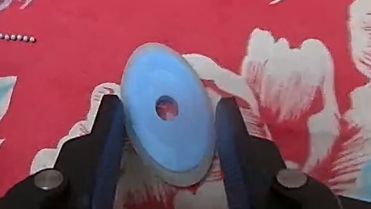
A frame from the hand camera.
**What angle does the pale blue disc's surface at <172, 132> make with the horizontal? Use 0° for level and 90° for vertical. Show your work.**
Normal (right, down, forward): x=-0.15, y=-0.20, z=-0.97
Up: x=-0.07, y=-0.35, z=-0.93
Result: 10°

